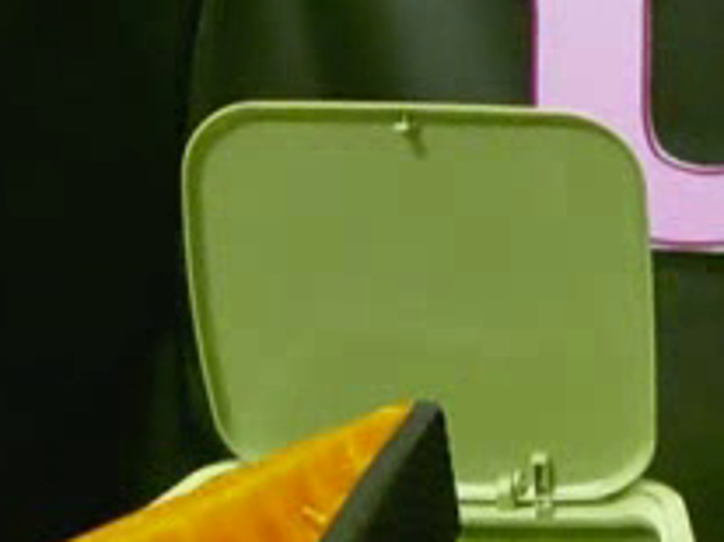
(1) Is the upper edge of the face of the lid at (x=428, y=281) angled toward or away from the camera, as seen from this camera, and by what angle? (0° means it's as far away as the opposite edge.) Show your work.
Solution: Normal (right, down, forward): x=-0.23, y=0.31, z=-0.92
Result: toward the camera by 19°
